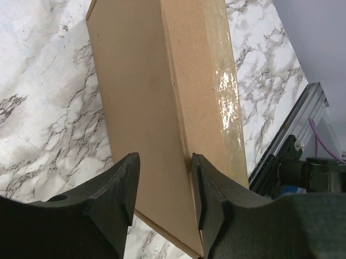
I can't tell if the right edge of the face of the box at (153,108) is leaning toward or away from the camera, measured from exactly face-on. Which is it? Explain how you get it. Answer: Normal (right, down, forward): (-0.82, 0.17, -0.54)
Result: toward
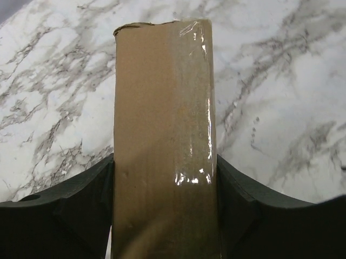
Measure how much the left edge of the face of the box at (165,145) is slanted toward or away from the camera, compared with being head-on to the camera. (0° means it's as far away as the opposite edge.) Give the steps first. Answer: Normal (right, down, forward): (-0.11, -0.17, -0.98)
Result: 9° away
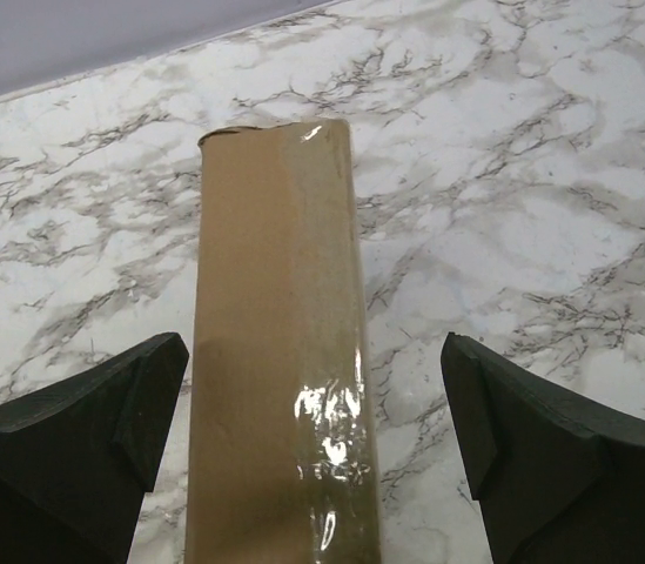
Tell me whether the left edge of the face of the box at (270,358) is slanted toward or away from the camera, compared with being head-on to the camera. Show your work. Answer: Normal (right, down, forward): (-0.11, -0.35, -0.93)
Result: away
